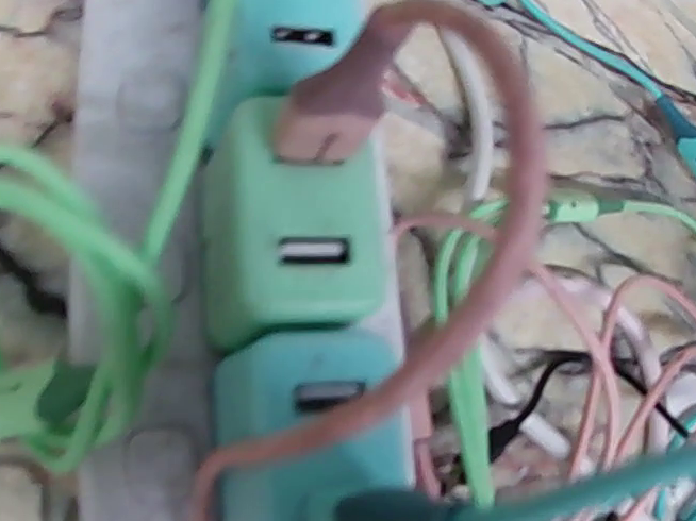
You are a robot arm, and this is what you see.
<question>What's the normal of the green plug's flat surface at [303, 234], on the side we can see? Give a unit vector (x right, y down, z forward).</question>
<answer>x=0.24, y=-0.24, z=-0.94</answer>
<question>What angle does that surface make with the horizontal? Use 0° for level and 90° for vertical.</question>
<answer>6°.</answer>
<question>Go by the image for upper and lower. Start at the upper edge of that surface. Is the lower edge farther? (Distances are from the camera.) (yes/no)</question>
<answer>No.</answer>
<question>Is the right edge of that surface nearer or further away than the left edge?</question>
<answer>Further away.</answer>
